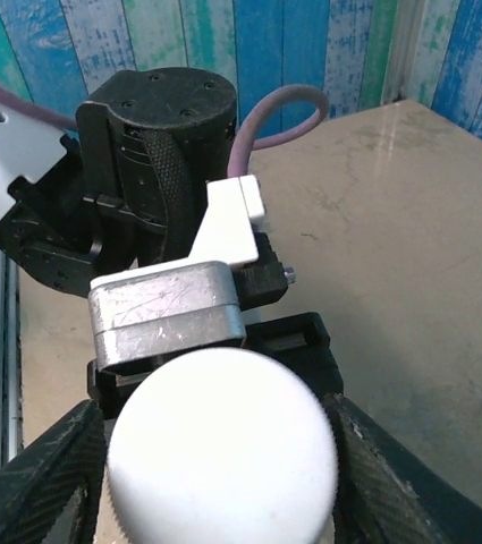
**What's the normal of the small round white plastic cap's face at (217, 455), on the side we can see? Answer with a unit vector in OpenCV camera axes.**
x=0.03, y=-0.48, z=-0.88

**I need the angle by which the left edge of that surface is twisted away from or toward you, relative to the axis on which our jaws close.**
Away by 1°.

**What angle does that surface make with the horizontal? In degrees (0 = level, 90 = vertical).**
16°.

